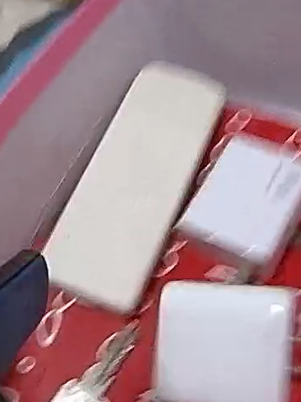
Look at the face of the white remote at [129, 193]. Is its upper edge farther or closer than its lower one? farther
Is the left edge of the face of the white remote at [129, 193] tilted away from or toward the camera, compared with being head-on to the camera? away
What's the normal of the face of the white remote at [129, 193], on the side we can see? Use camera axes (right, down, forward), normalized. x=-0.10, y=-0.46, z=-0.88
